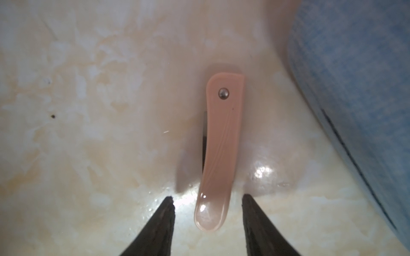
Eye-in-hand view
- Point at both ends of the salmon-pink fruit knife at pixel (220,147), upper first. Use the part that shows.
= (227,72) and (211,232)
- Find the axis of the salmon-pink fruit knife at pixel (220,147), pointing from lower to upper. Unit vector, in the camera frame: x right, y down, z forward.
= [0.09, -0.98, -0.17]
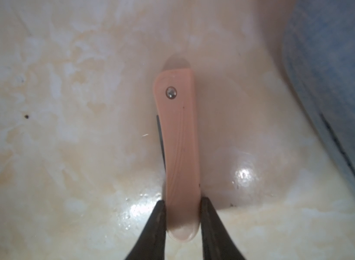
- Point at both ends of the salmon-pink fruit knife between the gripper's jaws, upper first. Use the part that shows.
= (172,55) and (187,241)
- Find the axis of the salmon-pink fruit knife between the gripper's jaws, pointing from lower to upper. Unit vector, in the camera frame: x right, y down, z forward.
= [-0.09, -0.98, -0.15]
